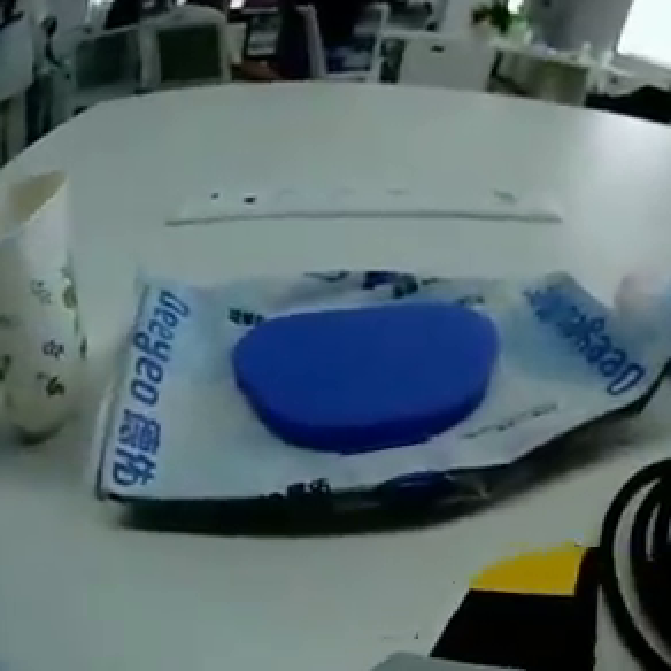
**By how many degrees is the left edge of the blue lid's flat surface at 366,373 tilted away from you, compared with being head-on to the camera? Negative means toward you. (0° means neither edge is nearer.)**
4

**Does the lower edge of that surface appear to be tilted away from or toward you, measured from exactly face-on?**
toward

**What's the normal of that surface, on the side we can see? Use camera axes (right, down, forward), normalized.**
[-0.06, -0.81, -0.58]

